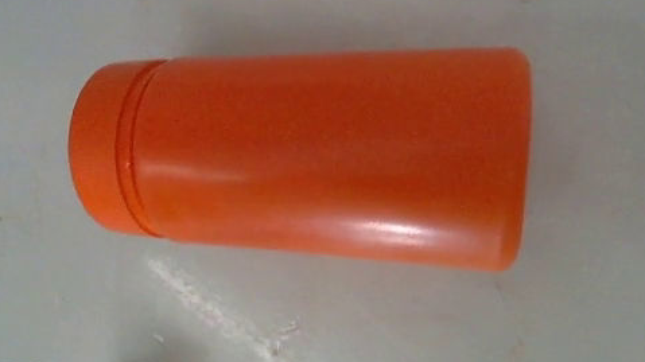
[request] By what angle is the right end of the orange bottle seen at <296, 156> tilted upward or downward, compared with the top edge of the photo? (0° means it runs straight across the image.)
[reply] 4° downward
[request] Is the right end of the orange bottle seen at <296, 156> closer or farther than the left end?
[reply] Closer
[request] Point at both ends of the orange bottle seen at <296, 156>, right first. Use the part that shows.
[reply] <528, 172> and <68, 141>
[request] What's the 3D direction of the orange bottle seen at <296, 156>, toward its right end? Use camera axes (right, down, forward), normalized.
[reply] [0.98, 0.08, -0.20]
